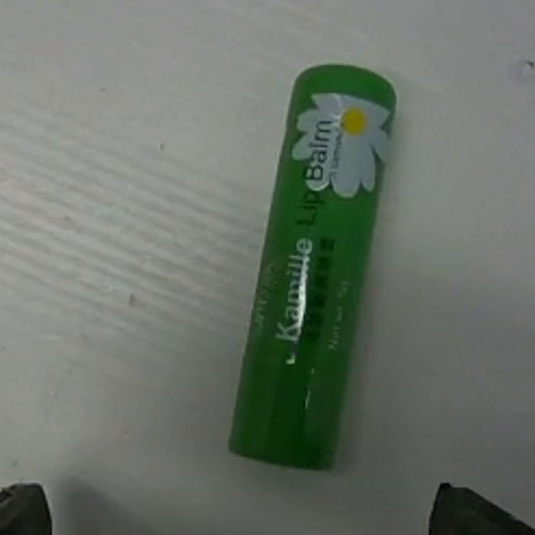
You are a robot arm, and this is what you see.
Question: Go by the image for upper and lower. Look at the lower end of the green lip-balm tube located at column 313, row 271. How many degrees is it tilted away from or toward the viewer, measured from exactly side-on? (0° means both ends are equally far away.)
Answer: 2 degrees toward the viewer.

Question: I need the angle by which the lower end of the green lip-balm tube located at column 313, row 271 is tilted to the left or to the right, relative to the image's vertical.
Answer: 10 degrees to the left.

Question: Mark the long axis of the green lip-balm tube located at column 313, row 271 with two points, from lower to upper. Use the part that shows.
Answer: column 280, row 464 and column 348, row 66

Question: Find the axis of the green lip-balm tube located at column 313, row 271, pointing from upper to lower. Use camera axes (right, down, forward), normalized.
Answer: [-0.16, 0.99, -0.03]

